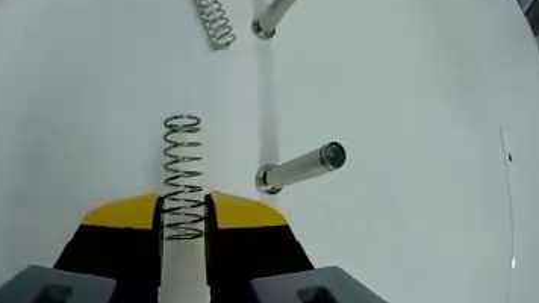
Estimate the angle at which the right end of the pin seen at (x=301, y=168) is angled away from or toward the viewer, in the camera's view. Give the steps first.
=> Ends: right (x=345, y=150); left (x=256, y=184)
Axis, left to right (right, down, forward): x=0.45, y=-0.23, z=-0.87
Result: 58 degrees toward the viewer
